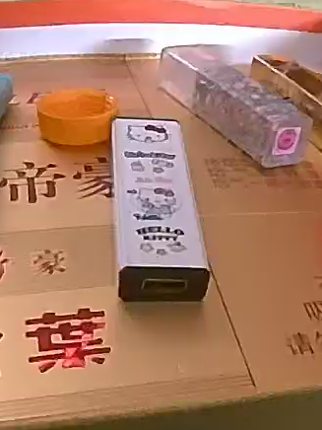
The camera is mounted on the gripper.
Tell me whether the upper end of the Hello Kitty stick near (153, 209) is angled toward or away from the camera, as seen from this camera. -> Away
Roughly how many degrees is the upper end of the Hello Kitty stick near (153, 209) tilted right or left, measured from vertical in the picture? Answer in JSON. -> {"direction": "left", "degrees": 6}
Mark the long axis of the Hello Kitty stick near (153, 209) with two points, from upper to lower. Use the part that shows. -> (143, 113) and (164, 306)
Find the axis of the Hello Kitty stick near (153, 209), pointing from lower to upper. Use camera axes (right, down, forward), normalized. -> x=-0.08, y=-0.66, z=0.75
